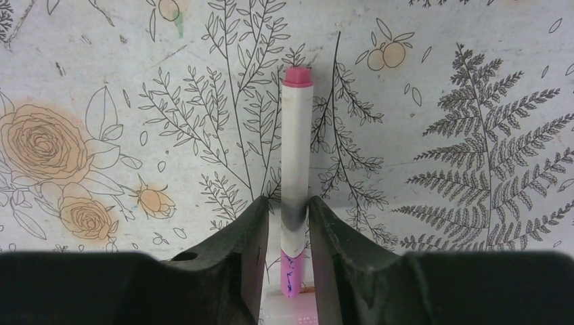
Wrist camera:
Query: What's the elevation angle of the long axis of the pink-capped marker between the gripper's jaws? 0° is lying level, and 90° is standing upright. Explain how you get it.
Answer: Ends: upper (296,67); lower (291,297)
Axis, lower to upper (right, down, forward): [0.01, -0.90, -0.44]
Up: [0.01, 0.39, -0.92]
Result: 3 deg.
